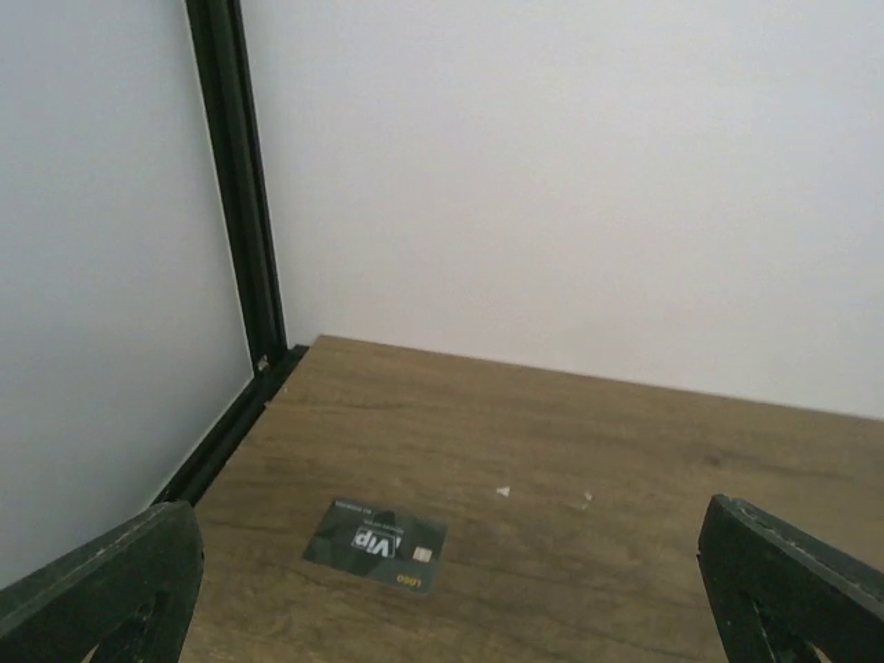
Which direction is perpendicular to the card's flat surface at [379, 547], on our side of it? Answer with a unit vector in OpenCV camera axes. [0.04, -0.84, -0.54]
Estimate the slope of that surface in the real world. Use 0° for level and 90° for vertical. 0 degrees
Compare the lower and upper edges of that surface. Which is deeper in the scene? upper
